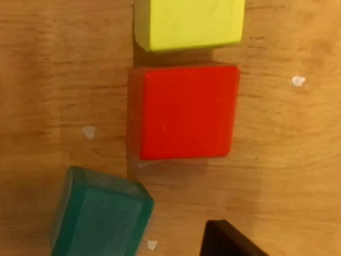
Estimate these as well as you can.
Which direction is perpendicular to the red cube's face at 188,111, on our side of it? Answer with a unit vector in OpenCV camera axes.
[0.26, 0.18, -0.95]
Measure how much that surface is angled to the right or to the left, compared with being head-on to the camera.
17 degrees to the right
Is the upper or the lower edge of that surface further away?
the lower edge
